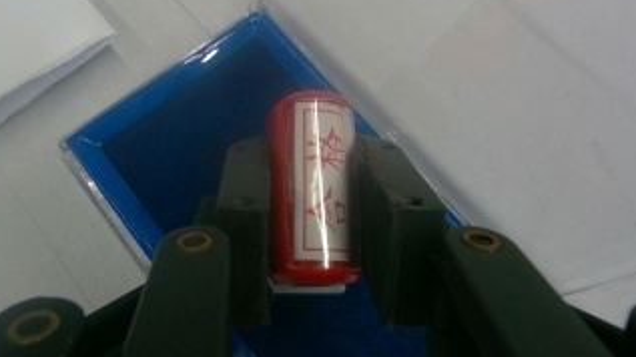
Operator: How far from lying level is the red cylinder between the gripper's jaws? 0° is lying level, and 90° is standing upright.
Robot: 2°
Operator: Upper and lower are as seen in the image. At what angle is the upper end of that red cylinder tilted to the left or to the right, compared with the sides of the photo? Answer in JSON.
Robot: {"direction": "left", "degrees": 2}
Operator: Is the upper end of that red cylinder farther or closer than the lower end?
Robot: Farther
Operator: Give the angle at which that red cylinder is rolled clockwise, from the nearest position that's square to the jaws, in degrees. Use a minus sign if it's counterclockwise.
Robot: 0
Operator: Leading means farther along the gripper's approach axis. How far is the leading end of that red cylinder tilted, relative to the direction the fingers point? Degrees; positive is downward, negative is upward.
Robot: -52
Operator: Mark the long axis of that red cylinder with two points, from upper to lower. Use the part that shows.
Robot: (308, 92) and (315, 285)
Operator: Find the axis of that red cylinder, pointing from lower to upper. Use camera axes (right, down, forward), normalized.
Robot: (-0.04, -0.96, 0.27)
